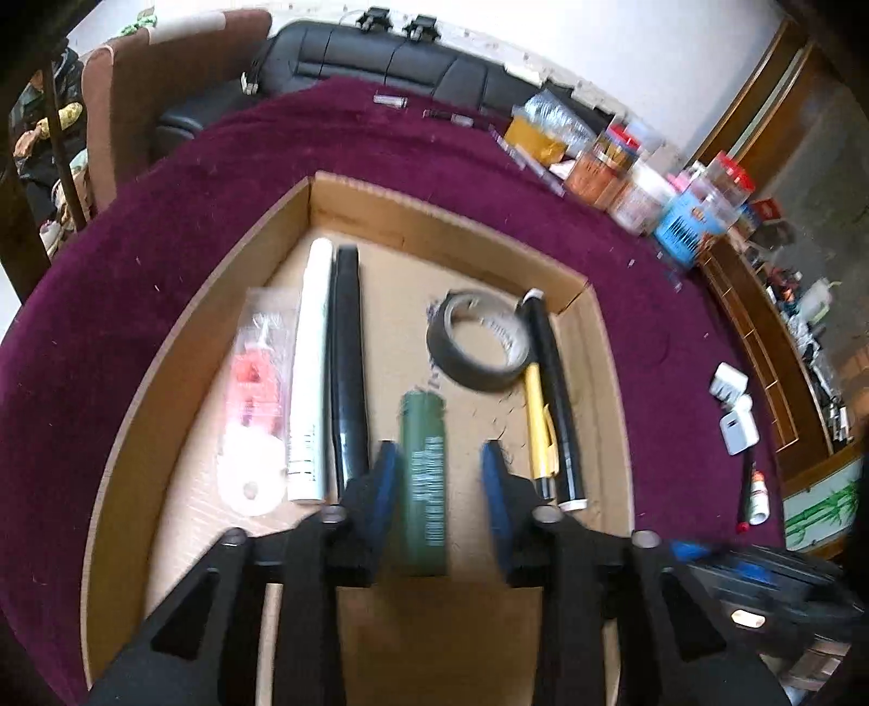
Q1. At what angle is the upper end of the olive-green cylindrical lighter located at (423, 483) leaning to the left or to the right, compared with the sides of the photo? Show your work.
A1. Ends: upper (423, 389); lower (423, 576)
Result: 0 degrees

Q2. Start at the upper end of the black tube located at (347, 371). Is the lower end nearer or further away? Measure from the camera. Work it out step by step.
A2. Ends: lower (356, 497); upper (346, 245)
Axis, upper to lower (right, down, forward): x=0.16, y=0.84, z=-0.51
Result: nearer

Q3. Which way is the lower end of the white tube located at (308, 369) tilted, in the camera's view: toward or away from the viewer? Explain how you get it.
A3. Ends: lower (308, 501); upper (321, 237)
Axis, upper to lower (right, down, forward): x=0.14, y=0.85, z=-0.51
Result: toward the viewer

